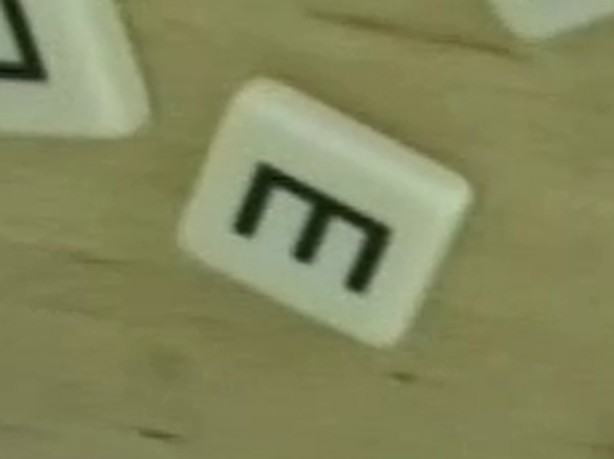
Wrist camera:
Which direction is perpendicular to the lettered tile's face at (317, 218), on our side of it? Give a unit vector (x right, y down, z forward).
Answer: (-0.49, 0.48, -0.73)
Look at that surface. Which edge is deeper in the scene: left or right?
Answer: left
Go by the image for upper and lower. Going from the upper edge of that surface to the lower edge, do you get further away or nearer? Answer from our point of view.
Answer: further away
